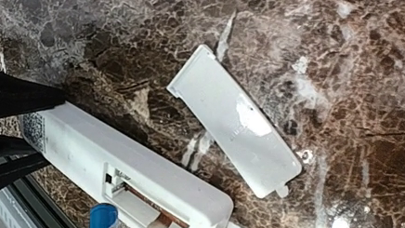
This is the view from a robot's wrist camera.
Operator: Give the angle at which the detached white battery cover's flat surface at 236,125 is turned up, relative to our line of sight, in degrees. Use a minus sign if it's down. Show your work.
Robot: Normal (right, down, forward): [-0.50, 0.23, -0.84]
Result: -16
